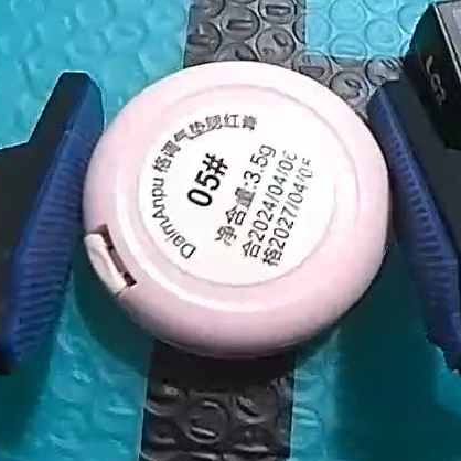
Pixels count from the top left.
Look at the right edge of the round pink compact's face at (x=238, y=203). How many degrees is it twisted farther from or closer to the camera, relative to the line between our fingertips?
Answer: 1 deg farther.
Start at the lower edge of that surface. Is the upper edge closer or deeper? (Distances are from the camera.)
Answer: Deeper.
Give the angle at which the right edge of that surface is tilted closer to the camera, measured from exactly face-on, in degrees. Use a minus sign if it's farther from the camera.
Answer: -3
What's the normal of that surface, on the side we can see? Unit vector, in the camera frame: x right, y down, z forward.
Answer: (0.04, -0.21, -0.98)
